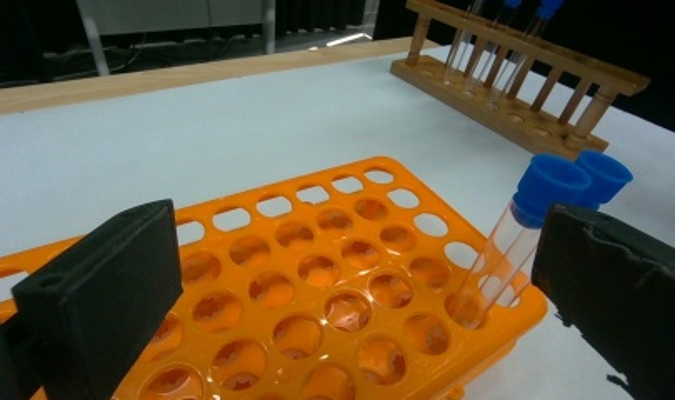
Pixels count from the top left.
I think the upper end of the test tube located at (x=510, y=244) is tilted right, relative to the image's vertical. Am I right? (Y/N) Y
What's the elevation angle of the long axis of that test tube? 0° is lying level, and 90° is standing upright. 87°
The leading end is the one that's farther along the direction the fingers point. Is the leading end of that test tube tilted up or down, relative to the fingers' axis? down
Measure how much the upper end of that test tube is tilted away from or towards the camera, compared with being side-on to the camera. towards by 43°
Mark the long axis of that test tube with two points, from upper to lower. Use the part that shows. (x=560, y=157) and (x=461, y=325)
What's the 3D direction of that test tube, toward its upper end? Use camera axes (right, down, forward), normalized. x=0.08, y=-0.75, z=-0.66
